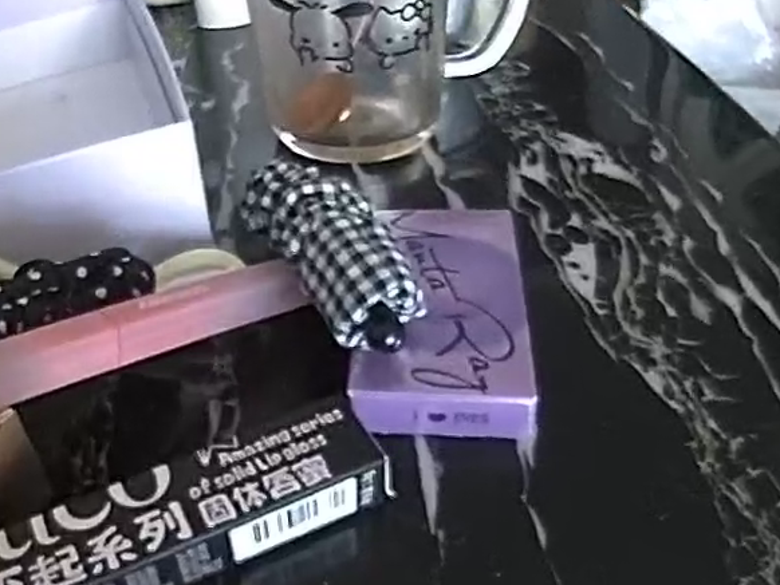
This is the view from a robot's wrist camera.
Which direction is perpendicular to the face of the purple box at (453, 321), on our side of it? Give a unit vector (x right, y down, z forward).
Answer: (-0.02, -0.78, -0.63)
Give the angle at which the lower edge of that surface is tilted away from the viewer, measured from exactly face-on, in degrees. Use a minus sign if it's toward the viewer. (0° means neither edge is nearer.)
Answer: -49
